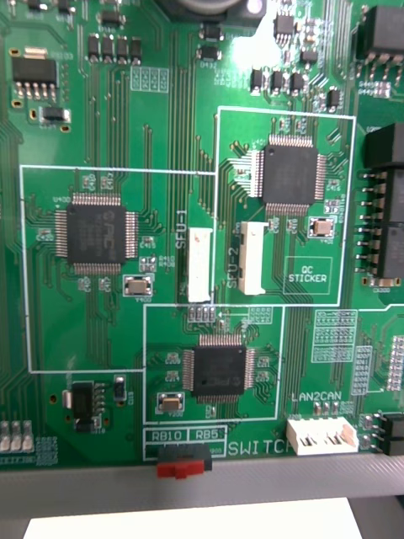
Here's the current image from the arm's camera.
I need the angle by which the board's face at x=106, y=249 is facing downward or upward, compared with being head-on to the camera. downward by 5 degrees
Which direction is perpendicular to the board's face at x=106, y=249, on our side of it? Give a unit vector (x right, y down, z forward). [0.12, 0.14, -0.98]
